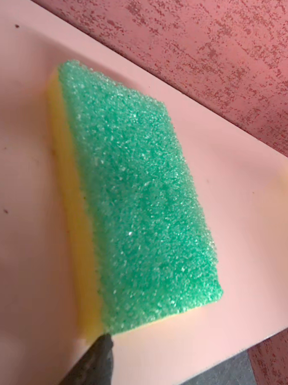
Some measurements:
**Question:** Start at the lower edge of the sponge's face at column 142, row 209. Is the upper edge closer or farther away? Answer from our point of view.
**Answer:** Farther away.

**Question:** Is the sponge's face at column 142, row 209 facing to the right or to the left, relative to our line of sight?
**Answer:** Right.

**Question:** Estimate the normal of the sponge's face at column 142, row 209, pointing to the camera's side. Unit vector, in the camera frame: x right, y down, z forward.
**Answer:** (0.59, -0.44, -0.67)

